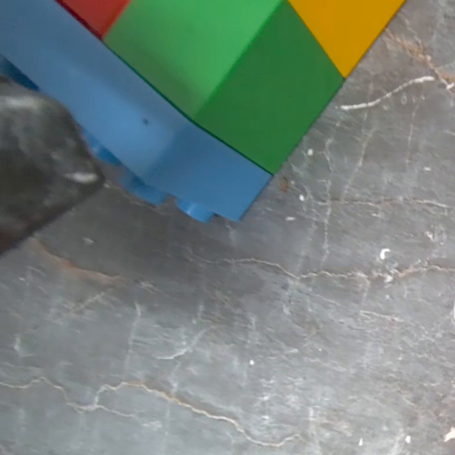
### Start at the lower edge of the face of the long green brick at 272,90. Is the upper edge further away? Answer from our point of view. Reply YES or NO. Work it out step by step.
Normal (right, down, forward): x=0.54, y=0.55, z=-0.64
Result: NO

